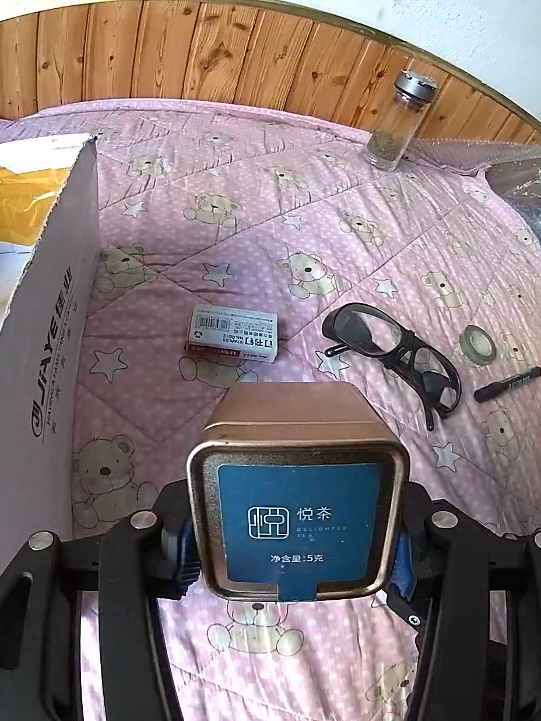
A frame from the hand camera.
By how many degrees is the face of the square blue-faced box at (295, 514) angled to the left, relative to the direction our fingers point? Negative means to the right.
0

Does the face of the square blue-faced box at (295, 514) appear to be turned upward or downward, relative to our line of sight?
Downward

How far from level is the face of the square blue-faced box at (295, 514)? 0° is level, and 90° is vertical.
43°

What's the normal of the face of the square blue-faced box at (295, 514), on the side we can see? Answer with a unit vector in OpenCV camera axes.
(-0.04, 0.16, -0.99)

